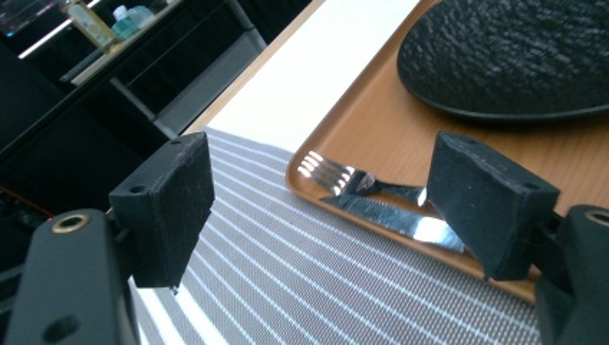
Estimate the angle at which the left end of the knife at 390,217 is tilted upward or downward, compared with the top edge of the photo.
19° up
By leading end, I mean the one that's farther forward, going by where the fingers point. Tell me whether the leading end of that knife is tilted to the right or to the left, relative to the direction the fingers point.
Left
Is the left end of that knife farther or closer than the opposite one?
Farther
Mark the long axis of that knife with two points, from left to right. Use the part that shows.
324,194 and 466,243
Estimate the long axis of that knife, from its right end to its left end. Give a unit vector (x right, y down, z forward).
(-0.66, -0.20, 0.72)
